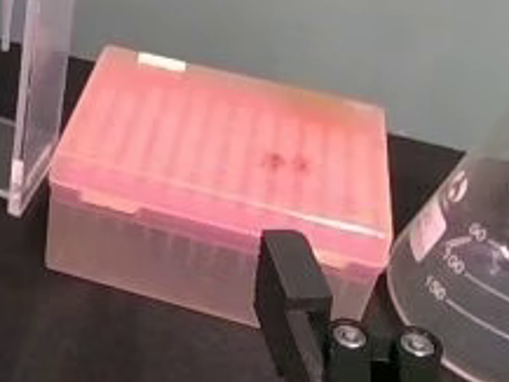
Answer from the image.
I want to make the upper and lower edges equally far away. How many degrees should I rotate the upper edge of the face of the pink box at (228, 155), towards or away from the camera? turn it 53° towards the camera
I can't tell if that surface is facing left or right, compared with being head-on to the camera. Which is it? right
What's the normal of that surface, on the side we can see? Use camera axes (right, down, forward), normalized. x=0.17, y=-0.76, z=-0.62
